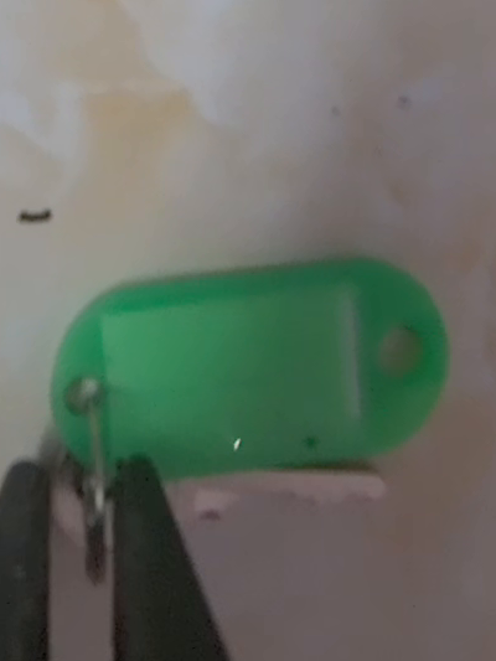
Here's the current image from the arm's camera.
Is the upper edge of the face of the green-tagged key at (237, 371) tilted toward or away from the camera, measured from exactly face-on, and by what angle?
25 degrees toward the camera
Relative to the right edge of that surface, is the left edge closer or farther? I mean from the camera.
closer
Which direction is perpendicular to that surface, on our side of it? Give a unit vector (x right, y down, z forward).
x=0.25, y=0.37, z=-0.89
